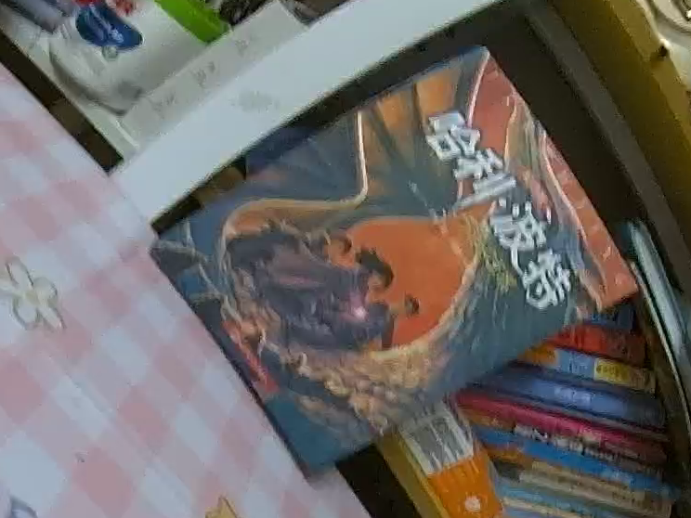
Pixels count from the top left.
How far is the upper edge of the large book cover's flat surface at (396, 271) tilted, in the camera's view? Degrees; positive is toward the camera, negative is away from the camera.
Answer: -3
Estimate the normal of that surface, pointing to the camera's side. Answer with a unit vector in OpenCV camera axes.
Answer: [0.01, -0.06, -1.00]
